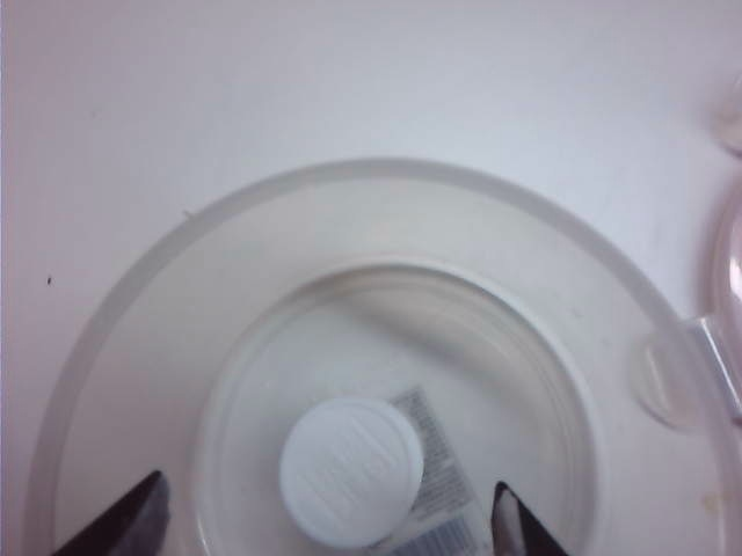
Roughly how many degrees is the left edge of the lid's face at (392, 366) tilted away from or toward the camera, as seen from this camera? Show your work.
Normal (right, down, forward): x=-0.12, y=-0.24, z=-0.96
Result: 5° away from the camera

